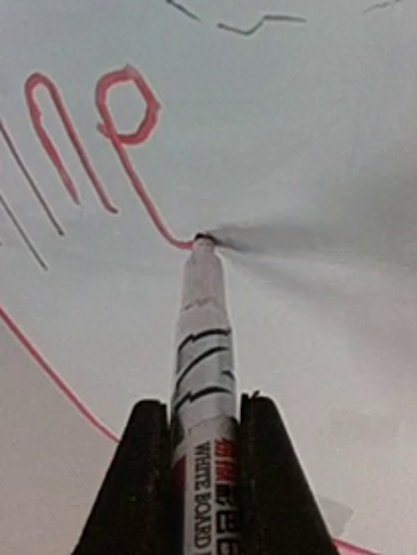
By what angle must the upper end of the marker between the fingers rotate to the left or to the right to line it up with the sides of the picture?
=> Turn it 1 degree right.
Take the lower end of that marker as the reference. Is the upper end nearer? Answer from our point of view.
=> No.
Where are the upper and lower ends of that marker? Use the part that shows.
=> column 201, row 235 and column 205, row 554
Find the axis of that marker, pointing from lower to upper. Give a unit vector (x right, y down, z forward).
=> [-0.01, -0.44, 0.90]
